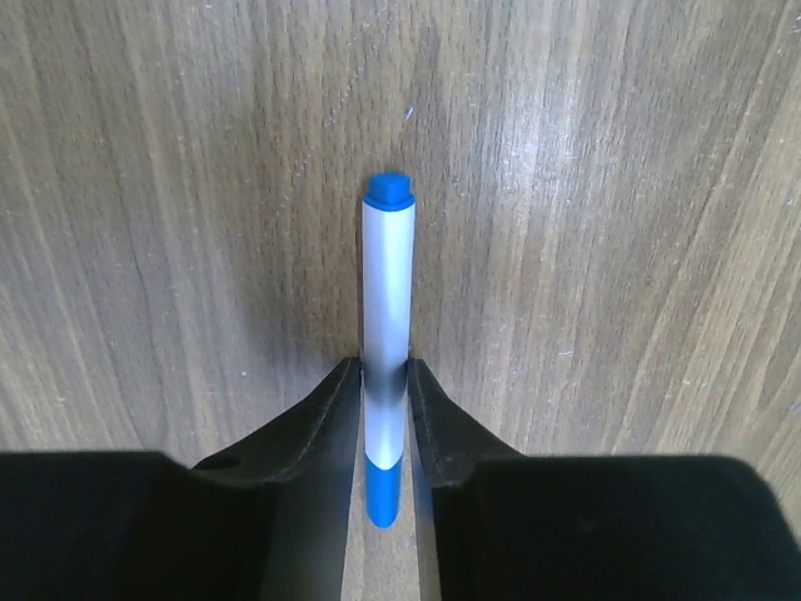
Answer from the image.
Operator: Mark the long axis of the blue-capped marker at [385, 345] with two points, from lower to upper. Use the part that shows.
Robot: [381, 527] and [390, 173]
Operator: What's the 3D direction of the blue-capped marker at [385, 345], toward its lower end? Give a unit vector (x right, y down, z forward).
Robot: [-0.04, 0.89, 0.45]
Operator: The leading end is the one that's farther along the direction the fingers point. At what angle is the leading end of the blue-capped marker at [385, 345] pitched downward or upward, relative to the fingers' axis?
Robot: 68° up
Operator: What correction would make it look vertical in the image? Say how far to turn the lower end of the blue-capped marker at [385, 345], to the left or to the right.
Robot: turn it 1° right
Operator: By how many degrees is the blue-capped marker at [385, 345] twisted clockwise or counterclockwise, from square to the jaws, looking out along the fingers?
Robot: 3° CW
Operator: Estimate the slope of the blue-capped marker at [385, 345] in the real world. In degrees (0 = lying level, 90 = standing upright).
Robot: 1°
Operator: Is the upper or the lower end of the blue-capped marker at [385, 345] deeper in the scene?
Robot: lower
